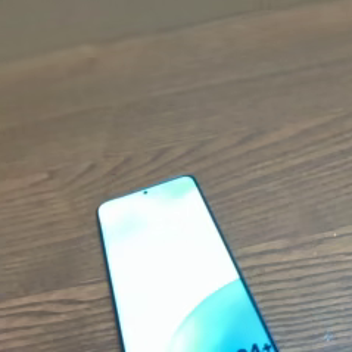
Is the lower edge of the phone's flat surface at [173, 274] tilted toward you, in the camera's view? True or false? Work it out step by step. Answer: Normal (right, down, forward): (-0.18, -0.75, -0.64)
Result: true
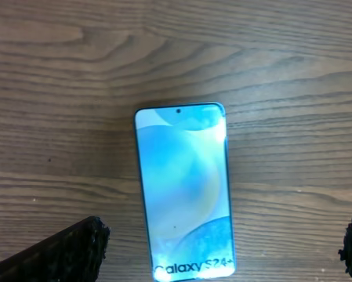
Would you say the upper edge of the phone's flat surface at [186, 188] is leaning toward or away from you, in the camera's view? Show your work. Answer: Normal (right, down, forward): (-0.10, 0.09, -0.99)
Result: toward
